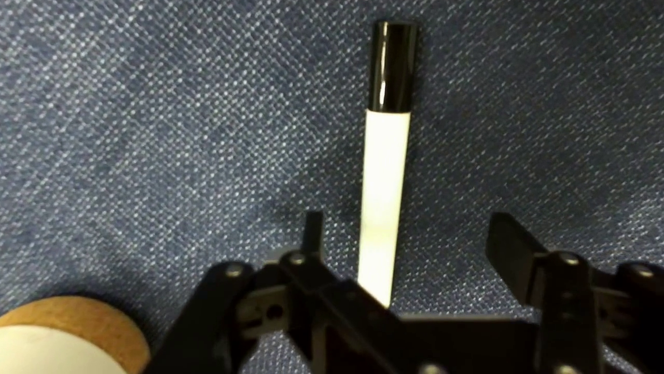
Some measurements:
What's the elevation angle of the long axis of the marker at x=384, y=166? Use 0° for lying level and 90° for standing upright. 0°
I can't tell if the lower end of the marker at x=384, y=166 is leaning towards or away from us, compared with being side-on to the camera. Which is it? away
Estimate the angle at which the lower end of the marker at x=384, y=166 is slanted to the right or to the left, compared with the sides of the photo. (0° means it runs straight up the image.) 5° left
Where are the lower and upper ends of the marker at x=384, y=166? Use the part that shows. x=373, y=305 and x=396, y=21
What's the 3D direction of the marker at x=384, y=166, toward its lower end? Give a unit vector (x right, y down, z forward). (-0.02, 0.92, 0.38)
